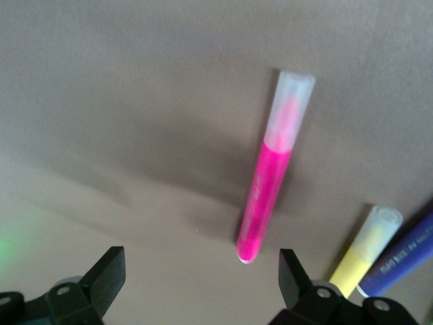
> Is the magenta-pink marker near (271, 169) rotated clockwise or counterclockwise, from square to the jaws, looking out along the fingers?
clockwise
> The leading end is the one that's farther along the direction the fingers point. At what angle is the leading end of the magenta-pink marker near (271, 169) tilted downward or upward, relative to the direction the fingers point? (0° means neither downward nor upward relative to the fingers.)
59° downward
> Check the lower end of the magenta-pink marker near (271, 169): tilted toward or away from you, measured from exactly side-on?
away from me
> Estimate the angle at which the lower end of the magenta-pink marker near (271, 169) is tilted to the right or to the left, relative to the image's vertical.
17° to the left
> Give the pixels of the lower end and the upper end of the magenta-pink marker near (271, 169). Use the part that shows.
(241, 262) and (300, 73)
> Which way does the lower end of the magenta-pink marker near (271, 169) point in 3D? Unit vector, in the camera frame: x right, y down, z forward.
(-0.13, 0.81, 0.58)
